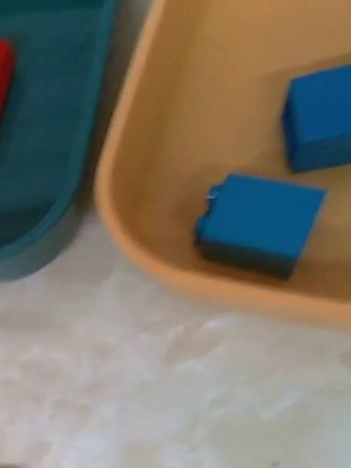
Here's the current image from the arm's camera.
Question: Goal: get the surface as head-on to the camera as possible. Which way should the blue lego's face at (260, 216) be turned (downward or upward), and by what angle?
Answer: turn it 21° down

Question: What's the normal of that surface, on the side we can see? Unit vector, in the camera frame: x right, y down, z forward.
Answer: [-0.03, -0.34, -0.94]

